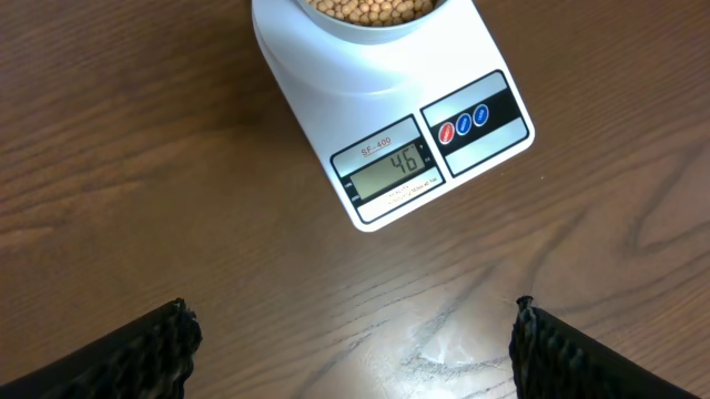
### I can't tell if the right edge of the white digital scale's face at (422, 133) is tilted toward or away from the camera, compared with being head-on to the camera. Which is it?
Away.

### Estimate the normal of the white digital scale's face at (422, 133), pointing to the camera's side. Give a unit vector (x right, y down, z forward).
[0.09, 0.06, -0.99]

